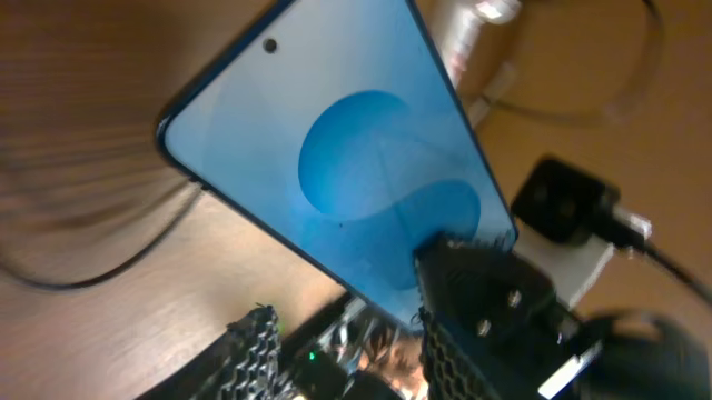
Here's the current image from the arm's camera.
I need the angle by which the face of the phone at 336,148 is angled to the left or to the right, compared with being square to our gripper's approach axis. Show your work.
Normal (right, down, forward): x=0.47, y=0.50, z=-0.72
Fingers: x=0.00, y=-0.44, z=0.90
Result: 29 deg right
